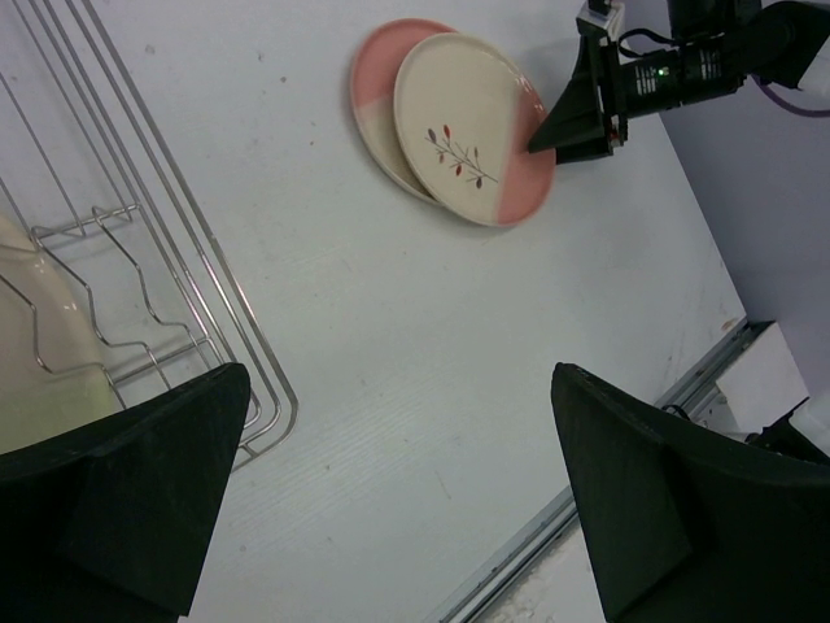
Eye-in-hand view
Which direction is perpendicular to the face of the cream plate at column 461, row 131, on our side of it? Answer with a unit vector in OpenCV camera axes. (0.40, -0.21, -0.89)
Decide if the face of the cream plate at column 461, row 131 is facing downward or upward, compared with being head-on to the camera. upward
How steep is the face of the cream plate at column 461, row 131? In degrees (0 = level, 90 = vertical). 5°
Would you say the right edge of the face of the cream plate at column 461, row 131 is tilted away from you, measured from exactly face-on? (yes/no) yes
